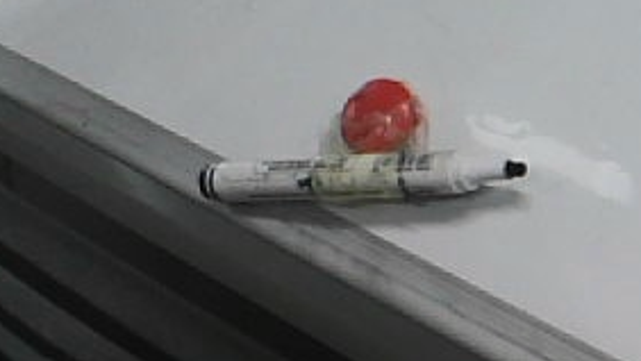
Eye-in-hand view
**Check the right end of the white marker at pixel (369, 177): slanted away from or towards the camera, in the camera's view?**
Towards.

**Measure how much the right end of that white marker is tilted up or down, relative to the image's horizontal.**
3 degrees up.

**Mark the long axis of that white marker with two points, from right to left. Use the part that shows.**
(526, 169) and (198, 185)

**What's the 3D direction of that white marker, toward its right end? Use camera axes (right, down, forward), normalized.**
x=0.77, y=-0.05, z=-0.64

